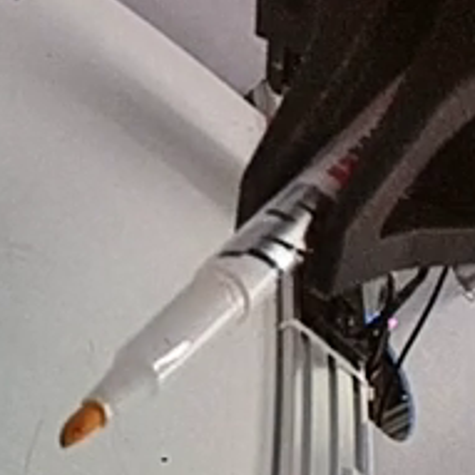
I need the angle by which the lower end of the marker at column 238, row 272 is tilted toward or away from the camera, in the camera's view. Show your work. Ends: lower column 62, row 445; upper column 403, row 87
Axis, upper to lower (right, down, forward): (-0.54, 0.52, -0.66)
Result: toward by 44°
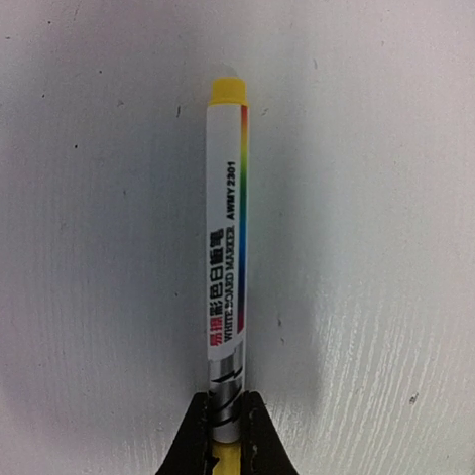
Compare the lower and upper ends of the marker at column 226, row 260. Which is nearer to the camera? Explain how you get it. Ends: upper column 227, row 78; lower column 227, row 443
Axis, lower to upper (right, down, forward): (0.01, -0.99, -0.15)
Result: upper
